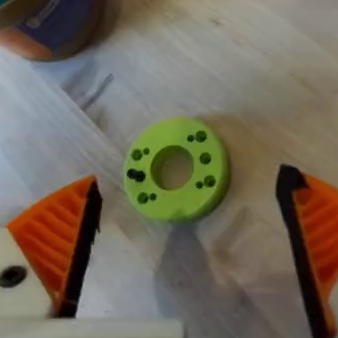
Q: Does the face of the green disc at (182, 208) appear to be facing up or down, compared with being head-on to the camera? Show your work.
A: Normal (right, down, forward): x=-0.30, y=-0.31, z=-0.90
Result: up
